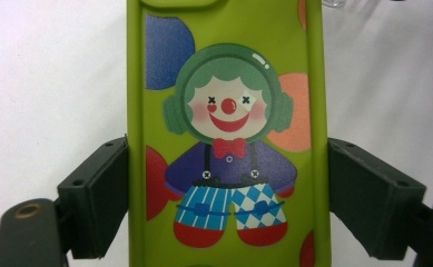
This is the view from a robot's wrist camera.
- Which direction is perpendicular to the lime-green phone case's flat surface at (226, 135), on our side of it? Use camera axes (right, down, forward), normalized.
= (0.05, -0.02, -1.00)
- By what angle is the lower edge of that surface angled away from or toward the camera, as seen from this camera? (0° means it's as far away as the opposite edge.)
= Toward the camera by 1 degree.
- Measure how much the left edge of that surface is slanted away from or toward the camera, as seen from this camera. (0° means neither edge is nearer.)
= Toward the camera by 5 degrees.
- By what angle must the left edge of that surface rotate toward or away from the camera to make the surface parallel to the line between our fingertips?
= 0 degrees.
